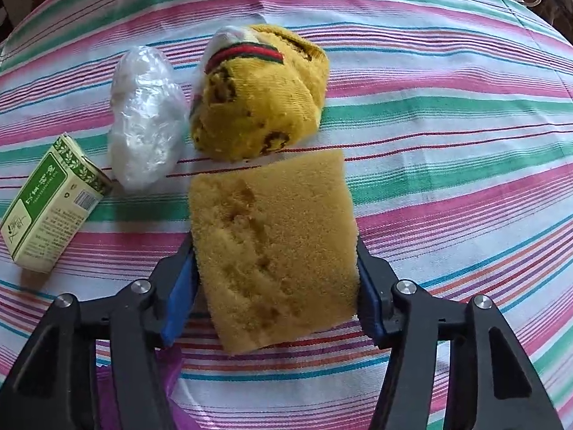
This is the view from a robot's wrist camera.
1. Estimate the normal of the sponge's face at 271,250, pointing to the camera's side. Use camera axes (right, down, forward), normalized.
x=-0.05, y=-0.10, z=-0.99
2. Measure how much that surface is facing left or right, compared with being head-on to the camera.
6 deg left
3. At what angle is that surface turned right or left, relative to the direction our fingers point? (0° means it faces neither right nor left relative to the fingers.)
7 deg left
